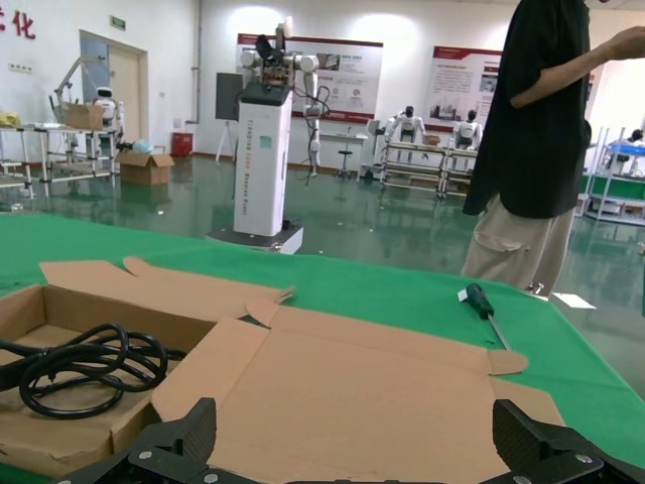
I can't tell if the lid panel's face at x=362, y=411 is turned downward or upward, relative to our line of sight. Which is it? up
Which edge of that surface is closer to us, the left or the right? left
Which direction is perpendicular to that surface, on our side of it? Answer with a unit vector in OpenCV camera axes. x=0.14, y=-0.93, z=-0.33
